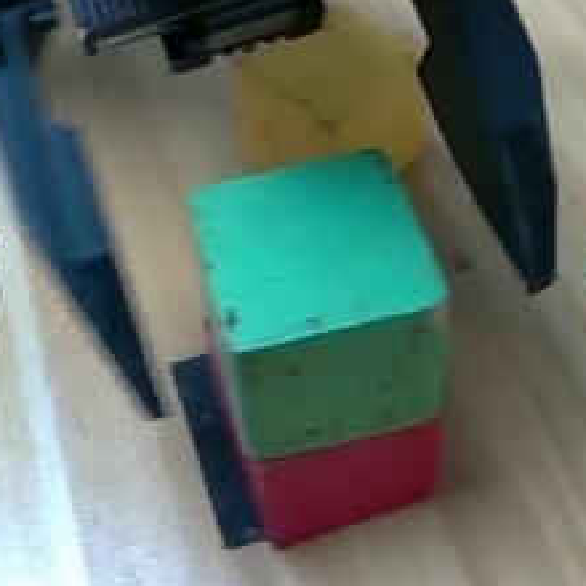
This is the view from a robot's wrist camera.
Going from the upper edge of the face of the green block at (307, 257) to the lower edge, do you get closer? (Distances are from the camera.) yep
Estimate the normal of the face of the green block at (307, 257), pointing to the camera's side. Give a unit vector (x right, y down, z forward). (-0.06, -0.63, -0.78)
